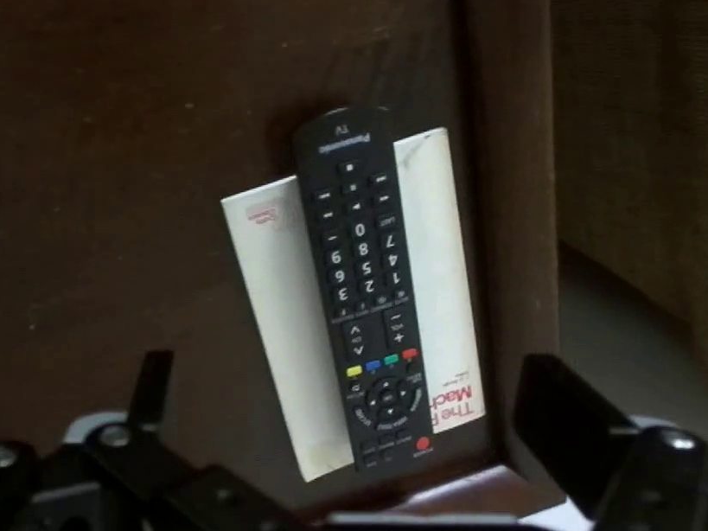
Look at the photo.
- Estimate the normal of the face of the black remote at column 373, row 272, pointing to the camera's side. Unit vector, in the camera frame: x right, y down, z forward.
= [0.32, 0.31, -0.89]
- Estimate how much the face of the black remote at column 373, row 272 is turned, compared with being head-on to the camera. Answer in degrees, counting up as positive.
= -20
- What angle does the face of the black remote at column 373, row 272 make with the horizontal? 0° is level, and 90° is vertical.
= 1°
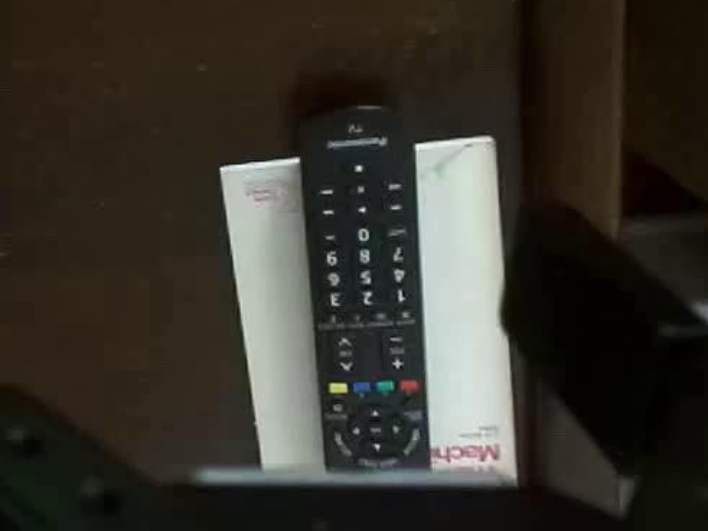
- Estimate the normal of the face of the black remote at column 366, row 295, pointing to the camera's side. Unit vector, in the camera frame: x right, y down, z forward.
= [0.10, 0.43, -0.90]
